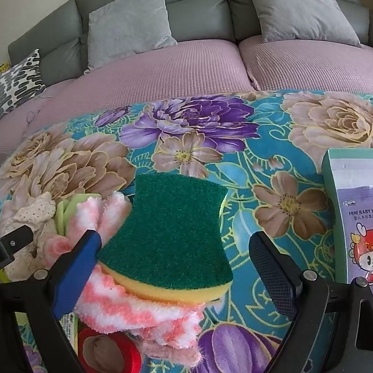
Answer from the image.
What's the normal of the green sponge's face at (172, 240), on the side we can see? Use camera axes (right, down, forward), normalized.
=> (0.11, -0.76, -0.64)
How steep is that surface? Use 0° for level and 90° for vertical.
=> 22°.
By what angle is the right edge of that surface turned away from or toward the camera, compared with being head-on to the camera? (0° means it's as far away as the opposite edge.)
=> 5° away.
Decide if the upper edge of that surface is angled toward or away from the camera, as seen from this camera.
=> Away.
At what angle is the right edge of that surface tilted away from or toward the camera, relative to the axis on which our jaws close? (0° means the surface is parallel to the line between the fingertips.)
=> 4° away.
